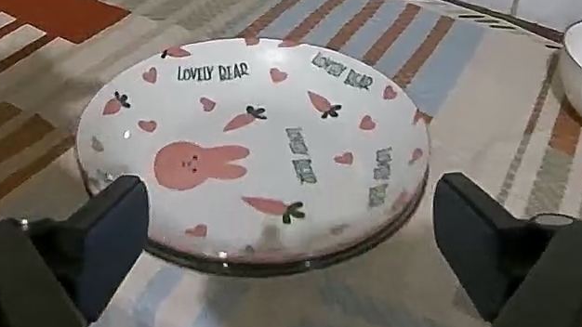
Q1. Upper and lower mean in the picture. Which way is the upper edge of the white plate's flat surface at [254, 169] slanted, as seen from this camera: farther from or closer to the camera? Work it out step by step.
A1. Normal (right, down, forward): (0.04, -0.76, -0.65)
Result: farther

